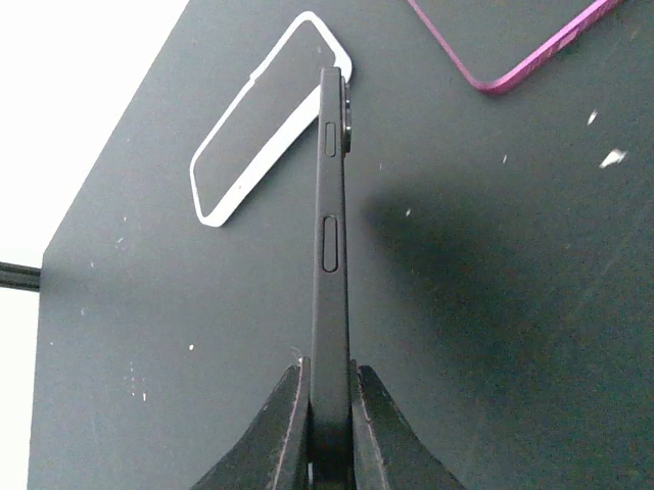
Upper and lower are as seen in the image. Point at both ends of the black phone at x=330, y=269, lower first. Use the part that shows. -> x=328, y=481 and x=333, y=67
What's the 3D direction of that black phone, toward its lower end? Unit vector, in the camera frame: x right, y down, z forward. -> (-0.02, 0.80, -0.61)
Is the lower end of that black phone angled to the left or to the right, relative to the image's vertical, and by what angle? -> To the left by 1 deg.
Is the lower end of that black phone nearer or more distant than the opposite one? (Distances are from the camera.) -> Nearer.
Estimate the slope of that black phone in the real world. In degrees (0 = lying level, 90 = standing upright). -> 15 deg.
